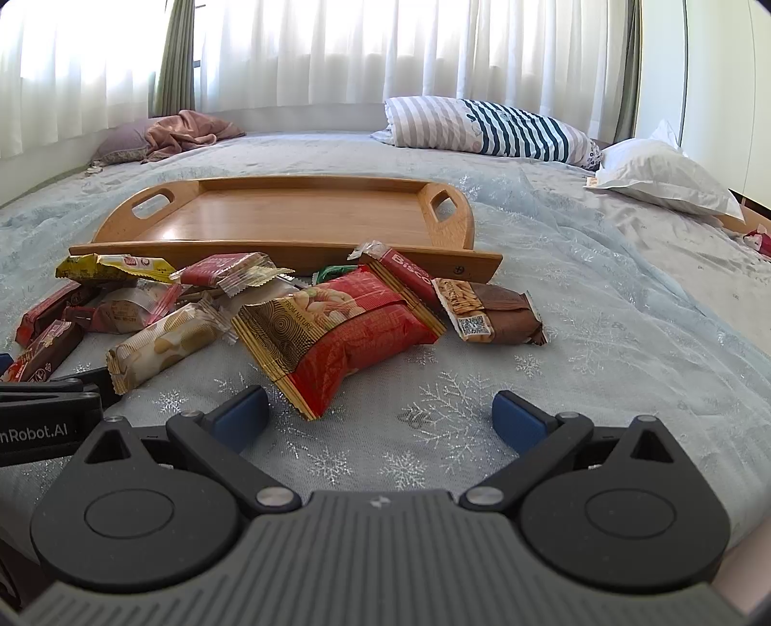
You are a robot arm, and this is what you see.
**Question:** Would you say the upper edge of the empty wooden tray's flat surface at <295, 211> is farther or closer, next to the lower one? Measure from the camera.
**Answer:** farther

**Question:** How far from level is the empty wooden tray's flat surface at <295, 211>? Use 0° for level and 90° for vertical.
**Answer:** 1°

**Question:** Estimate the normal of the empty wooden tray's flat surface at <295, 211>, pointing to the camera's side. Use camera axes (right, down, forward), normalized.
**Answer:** x=0.06, y=-0.84, z=-0.54

